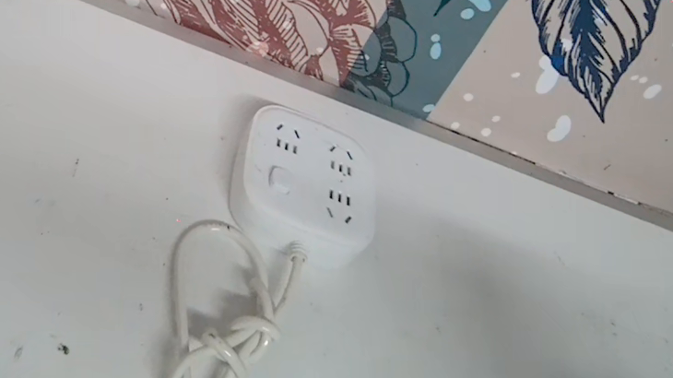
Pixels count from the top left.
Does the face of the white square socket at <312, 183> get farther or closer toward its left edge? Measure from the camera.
closer
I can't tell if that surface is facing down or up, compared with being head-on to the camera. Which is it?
up
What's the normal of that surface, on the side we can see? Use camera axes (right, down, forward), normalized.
x=0.46, y=-0.54, z=-0.71
